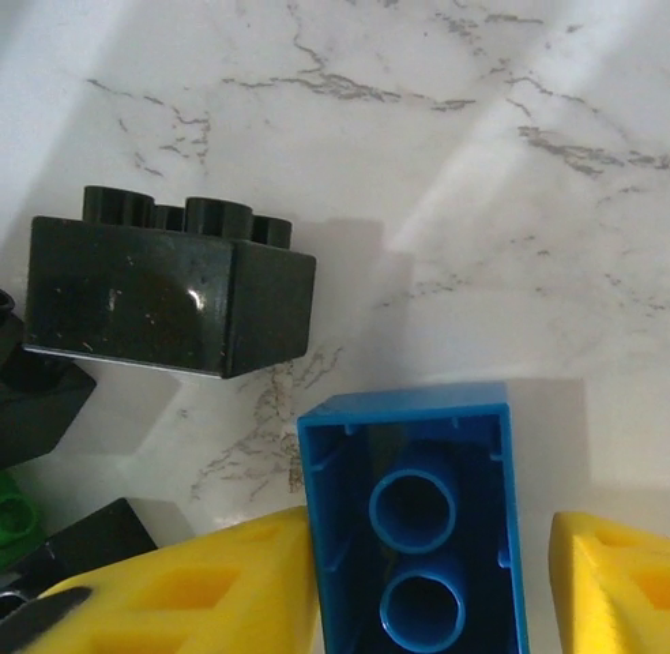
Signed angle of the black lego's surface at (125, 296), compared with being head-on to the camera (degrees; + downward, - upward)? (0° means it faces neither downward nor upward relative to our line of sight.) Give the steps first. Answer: Normal (right, down, forward): [-0.28, 0.06, -0.96]
Result: 1
